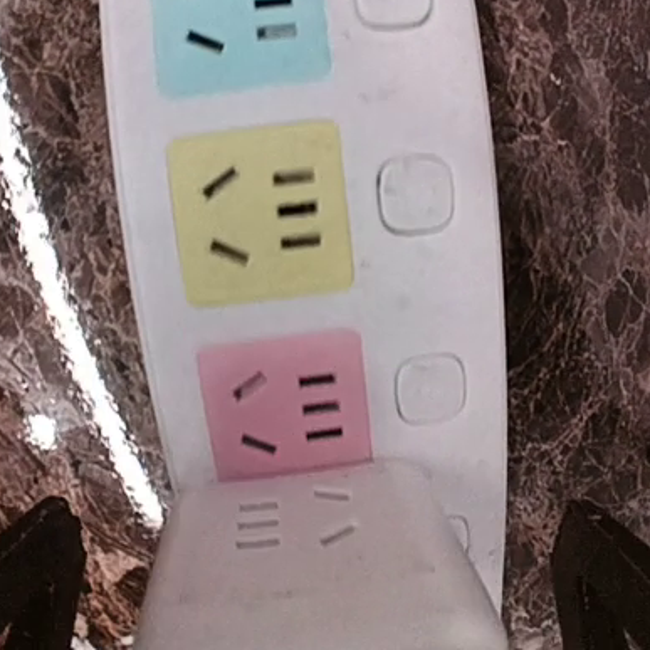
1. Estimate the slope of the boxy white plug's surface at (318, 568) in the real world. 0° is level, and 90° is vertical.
85 deg
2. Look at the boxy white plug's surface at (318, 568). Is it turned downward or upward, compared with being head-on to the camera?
Upward
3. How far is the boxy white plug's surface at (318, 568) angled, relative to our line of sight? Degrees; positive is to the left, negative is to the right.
9
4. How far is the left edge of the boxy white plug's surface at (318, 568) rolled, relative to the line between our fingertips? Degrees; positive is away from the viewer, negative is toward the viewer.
6
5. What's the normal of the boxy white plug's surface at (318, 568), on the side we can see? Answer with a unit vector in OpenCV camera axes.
[-0.11, -0.93, -0.34]
